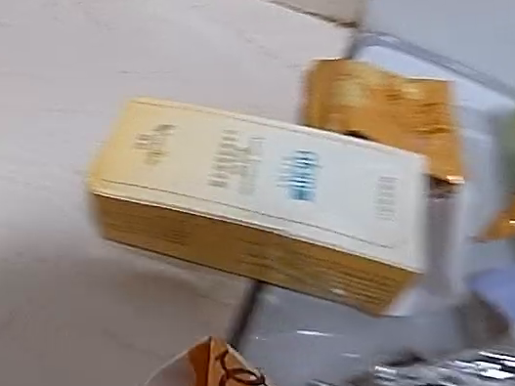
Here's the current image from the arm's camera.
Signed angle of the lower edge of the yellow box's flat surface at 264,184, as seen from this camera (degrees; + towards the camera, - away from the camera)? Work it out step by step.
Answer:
Normal (right, down, forward): [0.18, -0.59, -0.79]
Result: 38
